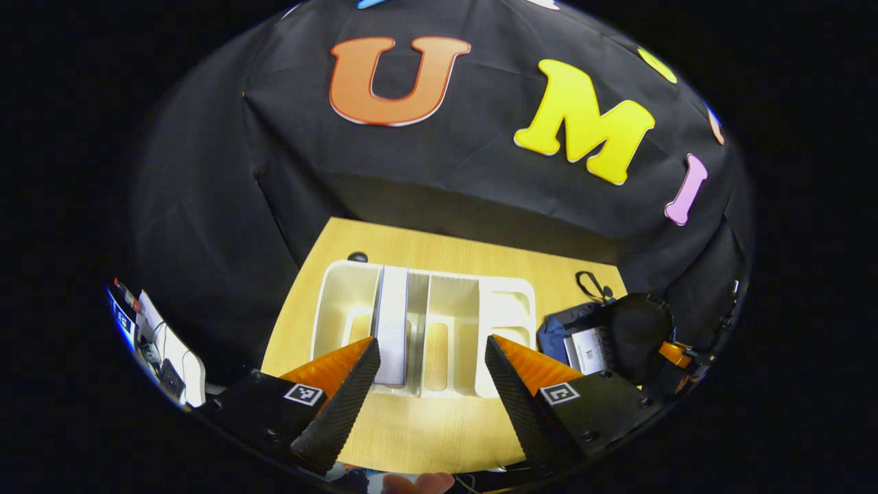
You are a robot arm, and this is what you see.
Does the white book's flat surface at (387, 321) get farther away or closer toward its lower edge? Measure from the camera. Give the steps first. Normal (right, down, forward): (0.23, -0.68, -0.70)
Result: closer
